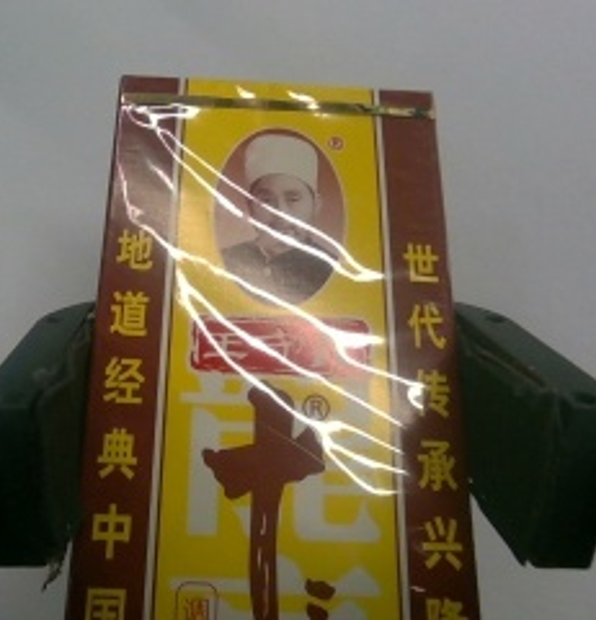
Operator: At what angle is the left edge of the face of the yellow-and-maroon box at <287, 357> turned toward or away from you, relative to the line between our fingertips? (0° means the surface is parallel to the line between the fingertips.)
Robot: 0°
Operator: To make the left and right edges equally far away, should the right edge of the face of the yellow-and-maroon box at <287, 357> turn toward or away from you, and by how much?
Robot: turn it toward me by 8°
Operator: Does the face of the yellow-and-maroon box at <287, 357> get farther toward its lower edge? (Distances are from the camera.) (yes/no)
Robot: no
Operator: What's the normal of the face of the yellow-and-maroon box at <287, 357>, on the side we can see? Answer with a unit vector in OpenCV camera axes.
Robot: (0.15, -0.32, -0.94)
